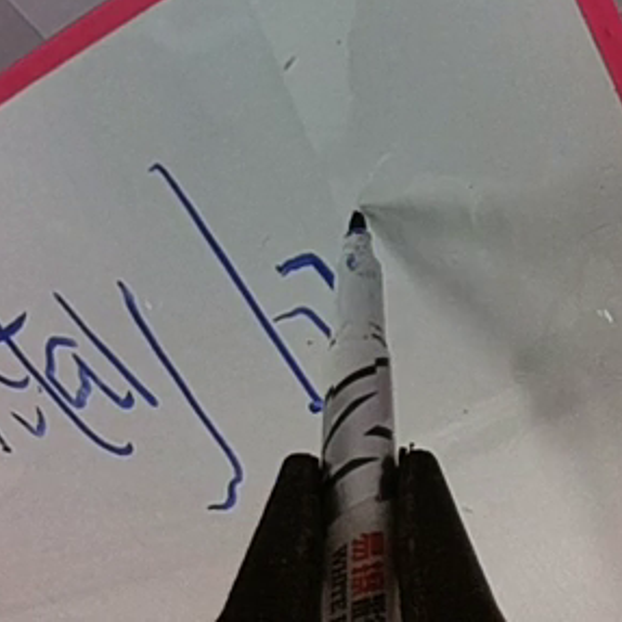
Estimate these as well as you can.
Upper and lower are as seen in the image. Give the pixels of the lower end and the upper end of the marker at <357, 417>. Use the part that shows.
<354, 621> and <359, 213>
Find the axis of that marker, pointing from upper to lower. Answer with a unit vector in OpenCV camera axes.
[-0.06, 0.57, -0.82]
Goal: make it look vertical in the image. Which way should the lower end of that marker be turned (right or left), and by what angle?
turn it right by 1 deg
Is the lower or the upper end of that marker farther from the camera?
the upper end
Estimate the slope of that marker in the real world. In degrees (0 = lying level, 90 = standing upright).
18 deg
